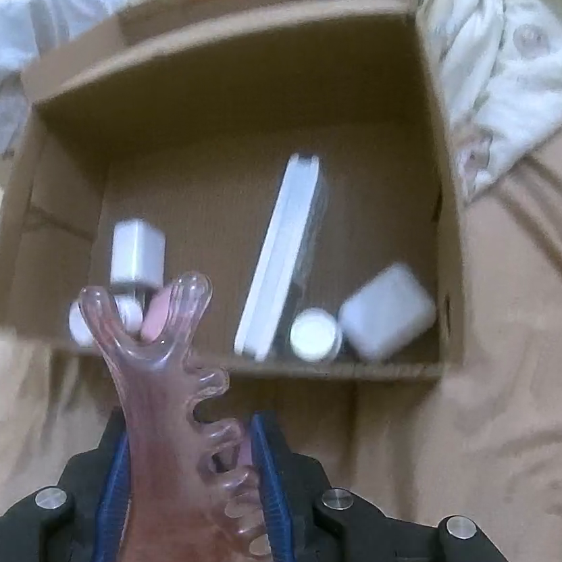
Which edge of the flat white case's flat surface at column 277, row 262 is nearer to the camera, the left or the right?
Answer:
right
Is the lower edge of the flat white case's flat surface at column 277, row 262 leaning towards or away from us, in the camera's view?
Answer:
towards
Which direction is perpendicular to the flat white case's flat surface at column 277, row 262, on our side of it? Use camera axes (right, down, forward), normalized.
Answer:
x=-0.21, y=-0.23, z=-0.95
